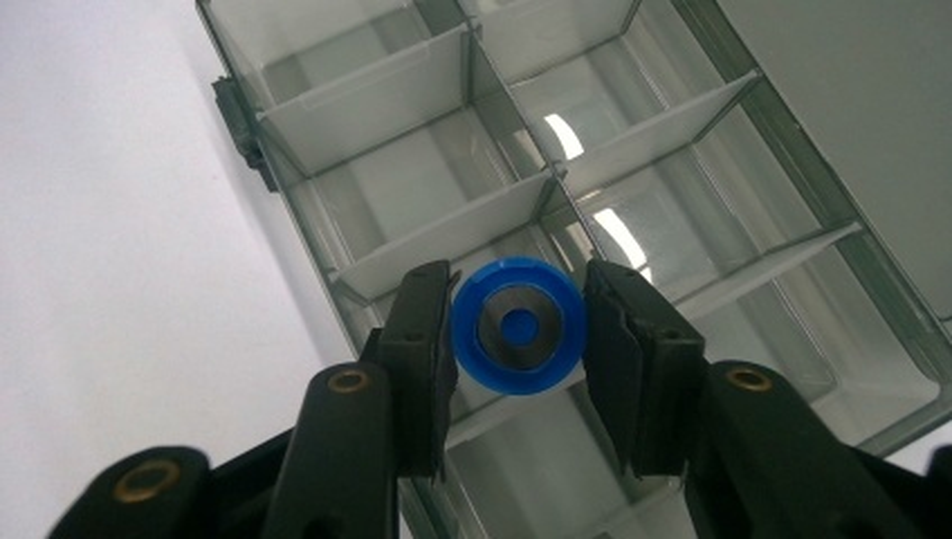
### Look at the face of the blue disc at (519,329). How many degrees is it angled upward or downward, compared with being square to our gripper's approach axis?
19° upward.

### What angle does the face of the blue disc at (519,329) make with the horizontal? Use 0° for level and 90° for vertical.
9°.

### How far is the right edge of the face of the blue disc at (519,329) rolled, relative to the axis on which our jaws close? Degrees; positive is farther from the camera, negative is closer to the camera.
0

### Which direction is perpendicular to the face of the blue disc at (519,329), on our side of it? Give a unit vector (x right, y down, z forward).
x=0.00, y=-0.03, z=-1.00

